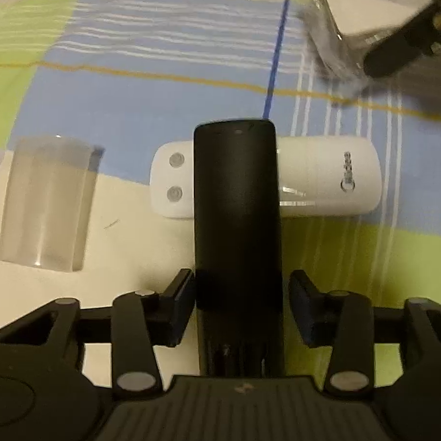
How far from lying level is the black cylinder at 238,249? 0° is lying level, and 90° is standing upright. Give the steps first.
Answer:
Ends: upper 232,119; lower 244,379
Axis, lower to upper (right, down, forward): x=-0.04, y=-1.00, z=0.09
Up: x=-0.18, y=-0.21, z=-0.96
Result: 7°
